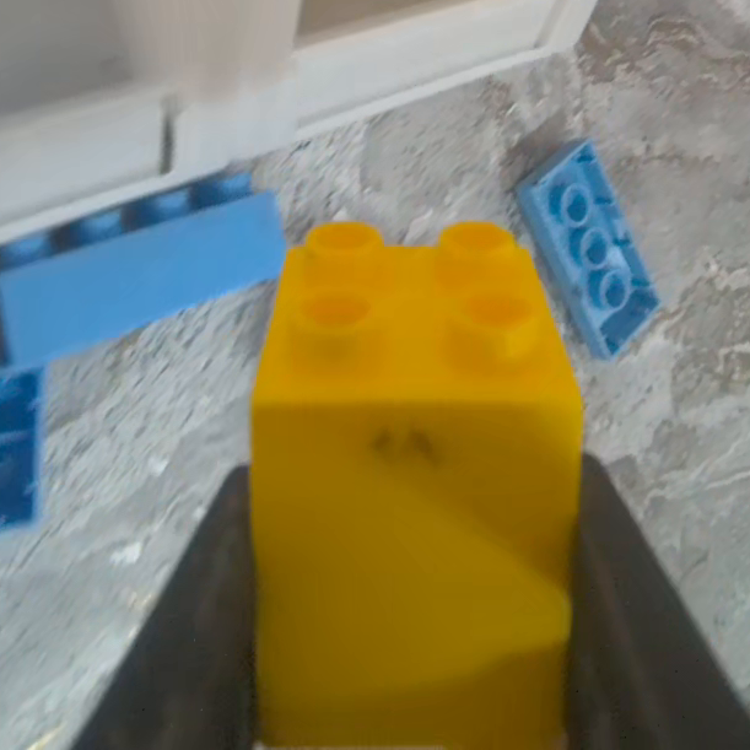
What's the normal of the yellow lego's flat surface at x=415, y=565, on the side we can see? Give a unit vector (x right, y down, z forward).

[-0.01, 0.36, -0.93]

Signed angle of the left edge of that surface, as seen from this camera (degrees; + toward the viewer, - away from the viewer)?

2

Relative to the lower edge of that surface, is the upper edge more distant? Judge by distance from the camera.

no

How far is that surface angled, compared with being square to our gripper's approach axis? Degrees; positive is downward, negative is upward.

-26

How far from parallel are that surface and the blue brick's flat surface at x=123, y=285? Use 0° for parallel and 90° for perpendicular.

30 degrees

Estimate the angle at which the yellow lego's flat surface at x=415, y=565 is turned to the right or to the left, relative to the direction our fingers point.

1 degree to the right

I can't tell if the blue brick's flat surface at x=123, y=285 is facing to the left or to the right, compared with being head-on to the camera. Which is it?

to the right

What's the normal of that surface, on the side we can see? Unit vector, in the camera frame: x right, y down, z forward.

[0.48, 0.19, -0.86]

